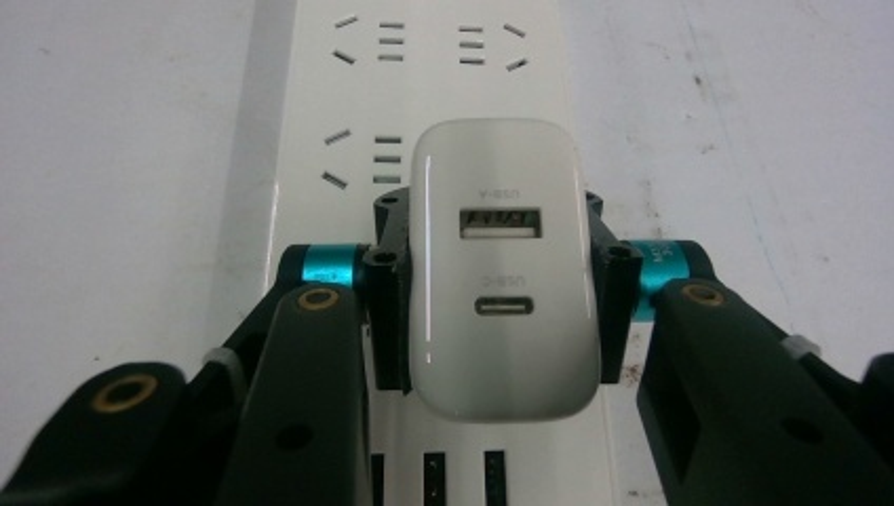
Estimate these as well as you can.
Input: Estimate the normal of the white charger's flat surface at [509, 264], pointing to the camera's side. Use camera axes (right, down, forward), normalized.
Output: x=-0.04, y=-0.25, z=-0.97
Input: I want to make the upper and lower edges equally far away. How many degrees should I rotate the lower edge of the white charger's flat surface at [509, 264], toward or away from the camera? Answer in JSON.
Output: {"turn": "away", "degrees": 13}
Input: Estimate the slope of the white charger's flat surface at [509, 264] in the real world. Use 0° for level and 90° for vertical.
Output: 8°.
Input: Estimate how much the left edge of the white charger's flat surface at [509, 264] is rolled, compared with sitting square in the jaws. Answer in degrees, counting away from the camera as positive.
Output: 3
